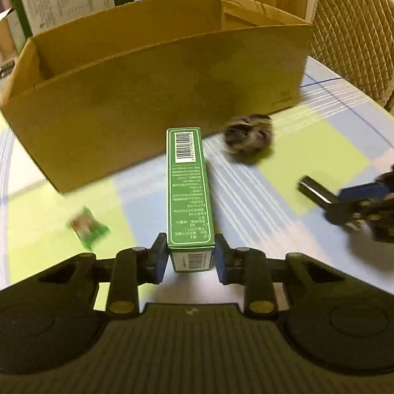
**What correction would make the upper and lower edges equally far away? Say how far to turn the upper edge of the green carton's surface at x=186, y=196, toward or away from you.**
turn it 35° toward me

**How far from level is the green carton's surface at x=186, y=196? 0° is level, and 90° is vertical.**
2°

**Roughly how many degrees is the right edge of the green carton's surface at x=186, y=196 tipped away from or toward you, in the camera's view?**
4° toward

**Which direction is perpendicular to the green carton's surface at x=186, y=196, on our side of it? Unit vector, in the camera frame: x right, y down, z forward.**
x=-0.02, y=-0.57, z=-0.82

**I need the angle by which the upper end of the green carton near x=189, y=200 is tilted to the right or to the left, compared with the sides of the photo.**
3° left

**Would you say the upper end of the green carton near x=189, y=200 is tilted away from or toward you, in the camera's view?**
away

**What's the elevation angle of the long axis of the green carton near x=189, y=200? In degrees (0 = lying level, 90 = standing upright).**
1°

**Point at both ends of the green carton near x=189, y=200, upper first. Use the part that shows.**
x=185, y=127 and x=193, y=272

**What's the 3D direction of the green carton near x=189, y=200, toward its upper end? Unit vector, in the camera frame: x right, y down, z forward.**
x=-0.07, y=-0.83, z=0.55

